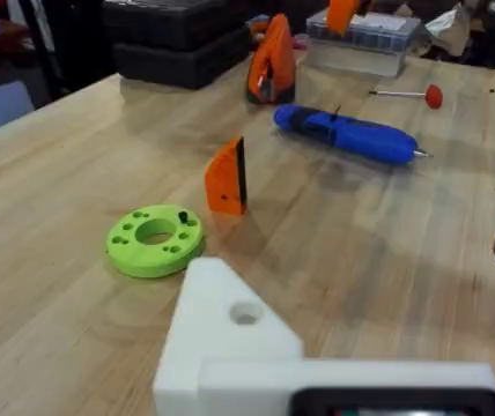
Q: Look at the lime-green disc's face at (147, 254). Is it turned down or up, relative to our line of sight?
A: up
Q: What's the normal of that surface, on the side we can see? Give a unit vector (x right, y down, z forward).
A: x=-0.06, y=-0.78, z=-0.62
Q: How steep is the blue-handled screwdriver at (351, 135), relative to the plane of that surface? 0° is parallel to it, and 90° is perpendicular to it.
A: 1 degree
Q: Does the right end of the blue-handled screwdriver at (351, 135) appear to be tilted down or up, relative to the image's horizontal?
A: down
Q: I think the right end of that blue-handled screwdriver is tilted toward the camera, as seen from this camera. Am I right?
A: yes
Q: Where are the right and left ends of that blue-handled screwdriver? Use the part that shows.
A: (430, 158) and (274, 113)
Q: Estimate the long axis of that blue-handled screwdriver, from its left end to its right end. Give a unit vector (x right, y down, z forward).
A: x=0.79, y=0.33, z=-0.52
